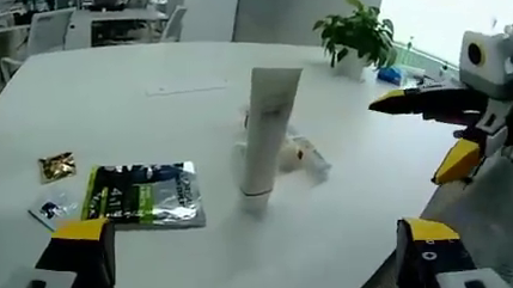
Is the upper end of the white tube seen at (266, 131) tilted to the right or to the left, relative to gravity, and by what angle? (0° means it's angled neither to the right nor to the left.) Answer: to the left by 2°
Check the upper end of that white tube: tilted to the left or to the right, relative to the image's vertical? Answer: to the right
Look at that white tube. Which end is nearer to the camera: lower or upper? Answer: the upper end
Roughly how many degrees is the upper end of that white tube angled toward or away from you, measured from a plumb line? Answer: away from me by 1°
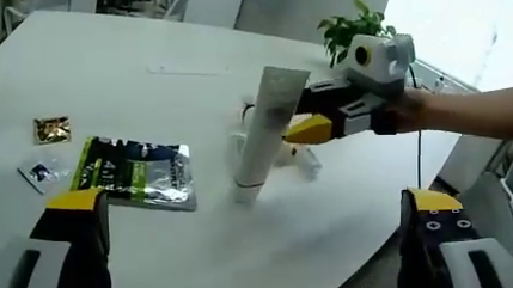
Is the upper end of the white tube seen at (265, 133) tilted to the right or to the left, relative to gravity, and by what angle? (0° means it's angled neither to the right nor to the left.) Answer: to the left by 1°
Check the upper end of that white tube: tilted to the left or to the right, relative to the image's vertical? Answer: to the right
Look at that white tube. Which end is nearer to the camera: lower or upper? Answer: the upper end
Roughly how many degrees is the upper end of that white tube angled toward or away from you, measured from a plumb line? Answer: away from me by 2°
